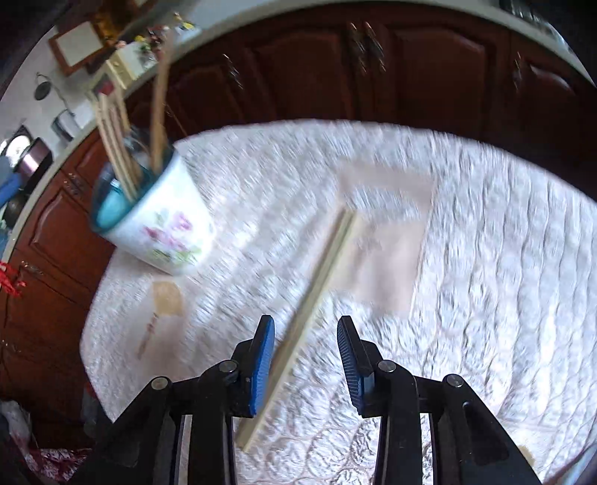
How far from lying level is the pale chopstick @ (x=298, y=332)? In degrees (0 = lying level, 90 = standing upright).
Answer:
1 deg.
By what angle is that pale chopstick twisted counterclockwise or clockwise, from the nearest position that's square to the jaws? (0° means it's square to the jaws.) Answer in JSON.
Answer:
{"direction": "CW", "degrees": 28}
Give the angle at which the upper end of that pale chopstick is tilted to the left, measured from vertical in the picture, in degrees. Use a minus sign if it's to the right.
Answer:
-24
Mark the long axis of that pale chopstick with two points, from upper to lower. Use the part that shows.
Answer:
(x=349, y=210) and (x=242, y=450)
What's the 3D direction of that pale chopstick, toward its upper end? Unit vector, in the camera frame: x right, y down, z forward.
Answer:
(0.40, -0.82, 0.41)
